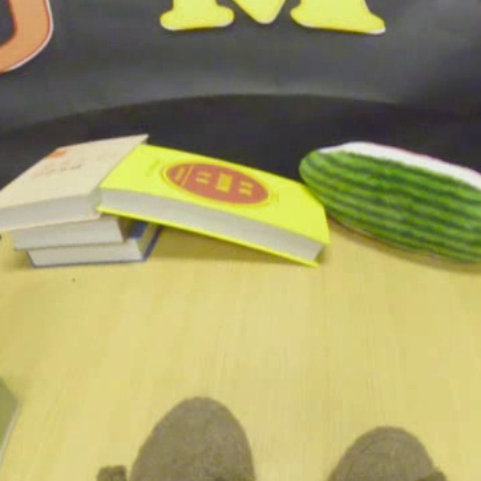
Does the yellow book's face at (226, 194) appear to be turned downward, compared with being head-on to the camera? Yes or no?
No.
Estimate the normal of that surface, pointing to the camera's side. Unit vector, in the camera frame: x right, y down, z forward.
x=0.29, y=-0.80, z=-0.52
